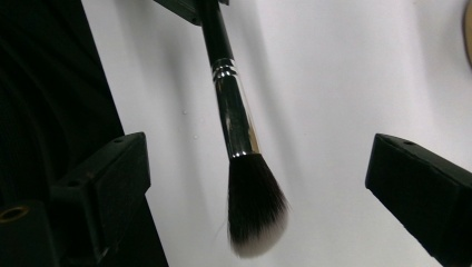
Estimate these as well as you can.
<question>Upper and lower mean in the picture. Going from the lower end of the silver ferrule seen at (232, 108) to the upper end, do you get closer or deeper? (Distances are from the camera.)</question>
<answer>deeper</answer>
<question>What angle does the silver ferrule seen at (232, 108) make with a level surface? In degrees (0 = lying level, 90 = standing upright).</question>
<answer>29 degrees</answer>
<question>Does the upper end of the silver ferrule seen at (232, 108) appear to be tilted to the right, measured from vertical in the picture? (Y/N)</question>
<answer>N</answer>
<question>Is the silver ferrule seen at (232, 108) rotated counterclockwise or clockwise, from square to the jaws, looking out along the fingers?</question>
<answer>CCW</answer>
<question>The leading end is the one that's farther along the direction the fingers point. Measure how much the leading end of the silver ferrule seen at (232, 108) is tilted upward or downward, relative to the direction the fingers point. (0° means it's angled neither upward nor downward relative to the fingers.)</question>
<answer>49 degrees up</answer>
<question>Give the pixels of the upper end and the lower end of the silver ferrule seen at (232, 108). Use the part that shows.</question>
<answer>(221, 59) and (243, 156)</answer>
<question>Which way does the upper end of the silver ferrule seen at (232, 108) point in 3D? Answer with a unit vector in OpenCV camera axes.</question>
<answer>(-0.19, -0.90, 0.39)</answer>
